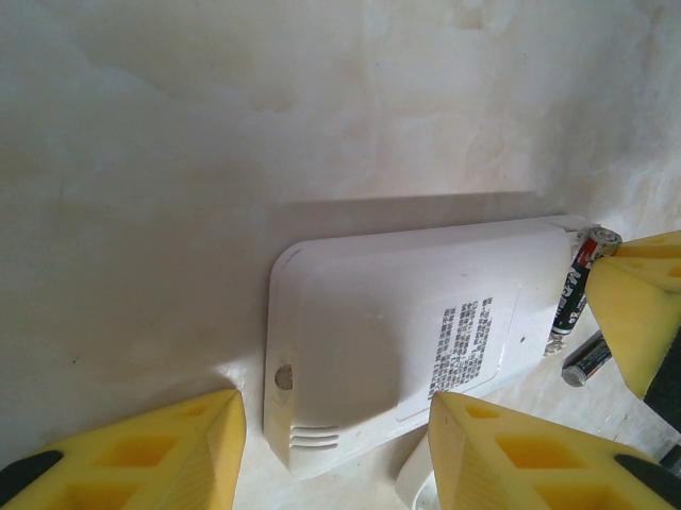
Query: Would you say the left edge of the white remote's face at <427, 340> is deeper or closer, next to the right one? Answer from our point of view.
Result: closer
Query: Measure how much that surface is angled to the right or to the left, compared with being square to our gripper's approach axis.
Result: right by 35 degrees
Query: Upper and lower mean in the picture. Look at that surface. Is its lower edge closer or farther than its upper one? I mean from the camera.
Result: farther
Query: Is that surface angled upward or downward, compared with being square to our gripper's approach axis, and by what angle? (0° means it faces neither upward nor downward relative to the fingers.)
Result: up by 6 degrees
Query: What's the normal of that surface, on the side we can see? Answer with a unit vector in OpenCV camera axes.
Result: x=0.57, y=0.28, z=-0.77
